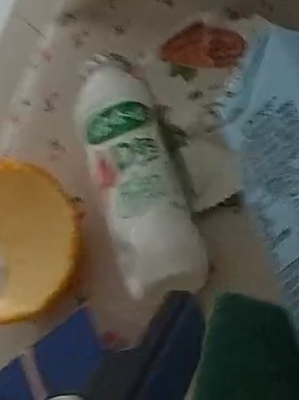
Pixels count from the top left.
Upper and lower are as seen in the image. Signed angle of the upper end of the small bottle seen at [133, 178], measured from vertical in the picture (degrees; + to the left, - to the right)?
18
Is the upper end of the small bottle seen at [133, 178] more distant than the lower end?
Yes.
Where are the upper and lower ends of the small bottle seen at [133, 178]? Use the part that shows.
[98, 56] and [175, 299]
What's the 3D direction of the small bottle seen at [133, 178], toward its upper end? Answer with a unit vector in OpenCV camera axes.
x=-0.28, y=-0.82, z=0.49
